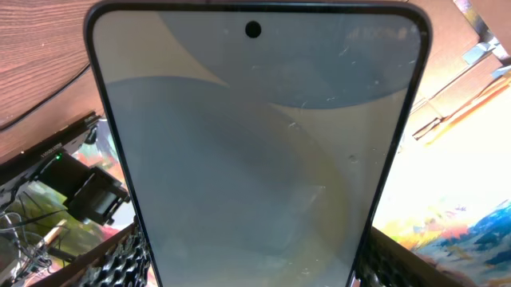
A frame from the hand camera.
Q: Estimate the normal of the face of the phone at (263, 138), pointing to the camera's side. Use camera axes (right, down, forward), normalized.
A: (-0.05, 0.45, -0.89)
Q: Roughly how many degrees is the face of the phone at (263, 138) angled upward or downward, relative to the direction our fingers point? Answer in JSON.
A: {"direction": "down", "degrees": 1}
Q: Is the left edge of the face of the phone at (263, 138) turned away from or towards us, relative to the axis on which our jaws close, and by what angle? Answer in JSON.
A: {"direction": "away", "degrees": 3}
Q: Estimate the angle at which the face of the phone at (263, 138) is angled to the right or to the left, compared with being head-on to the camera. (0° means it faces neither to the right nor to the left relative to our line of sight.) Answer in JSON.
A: {"direction": "left", "degrees": 1}
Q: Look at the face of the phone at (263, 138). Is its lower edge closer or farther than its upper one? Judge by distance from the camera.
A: farther
